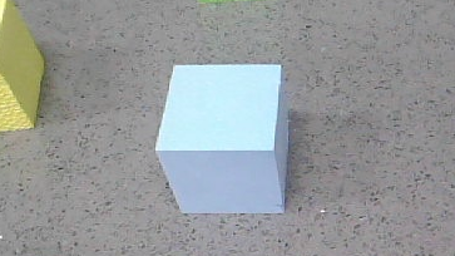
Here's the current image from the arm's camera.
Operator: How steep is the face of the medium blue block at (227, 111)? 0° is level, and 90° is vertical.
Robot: 1°
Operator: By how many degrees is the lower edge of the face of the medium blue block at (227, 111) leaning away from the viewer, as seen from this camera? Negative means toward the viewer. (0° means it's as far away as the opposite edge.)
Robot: -42
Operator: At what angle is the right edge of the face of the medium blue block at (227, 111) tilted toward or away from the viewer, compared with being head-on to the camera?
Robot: 12° toward
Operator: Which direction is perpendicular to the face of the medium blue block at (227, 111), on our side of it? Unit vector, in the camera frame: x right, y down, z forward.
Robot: x=-0.15, y=-0.64, z=-0.76
